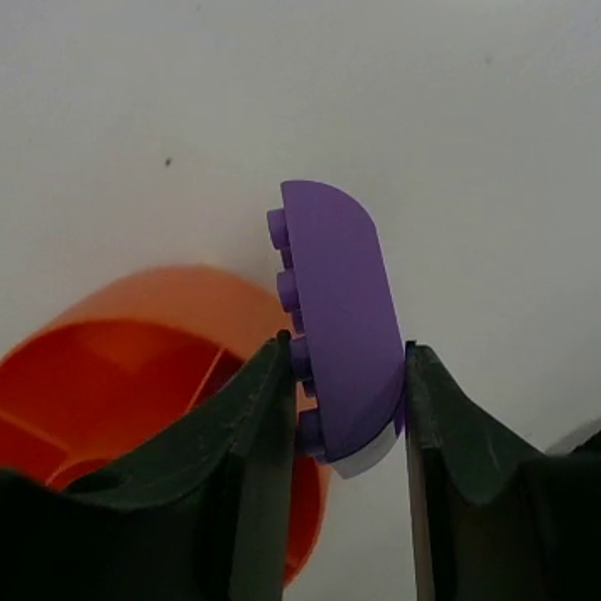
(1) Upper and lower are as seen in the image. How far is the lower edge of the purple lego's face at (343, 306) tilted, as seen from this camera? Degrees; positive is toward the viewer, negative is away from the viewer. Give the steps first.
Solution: Normal (right, down, forward): x=-0.04, y=-0.33, z=-0.94
Result: 19
